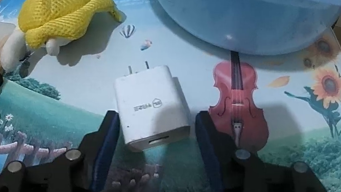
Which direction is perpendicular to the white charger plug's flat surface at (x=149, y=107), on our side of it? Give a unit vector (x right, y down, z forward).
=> x=-0.06, y=-0.46, z=-0.89
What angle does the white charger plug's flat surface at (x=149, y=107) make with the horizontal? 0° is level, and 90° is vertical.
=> 3°.
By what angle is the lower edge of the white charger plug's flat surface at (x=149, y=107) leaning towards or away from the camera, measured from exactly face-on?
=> 24° towards the camera.
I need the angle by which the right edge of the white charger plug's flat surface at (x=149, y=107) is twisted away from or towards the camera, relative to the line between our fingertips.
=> 7° towards the camera.
